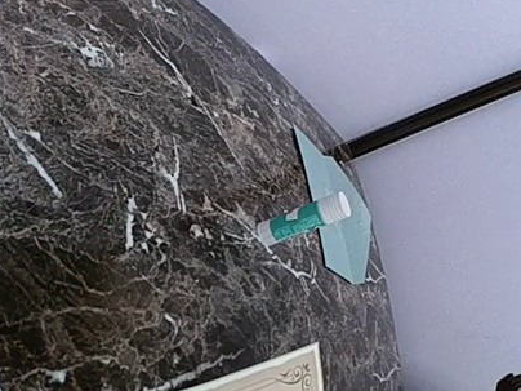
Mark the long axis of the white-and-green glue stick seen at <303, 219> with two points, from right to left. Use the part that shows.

<349, 203> and <258, 236>

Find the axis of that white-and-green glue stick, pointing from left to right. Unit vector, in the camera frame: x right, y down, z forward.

[0.83, -0.36, -0.42]

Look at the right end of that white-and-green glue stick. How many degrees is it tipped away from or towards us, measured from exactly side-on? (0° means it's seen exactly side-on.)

21 degrees towards

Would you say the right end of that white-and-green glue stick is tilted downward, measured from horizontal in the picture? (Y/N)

N

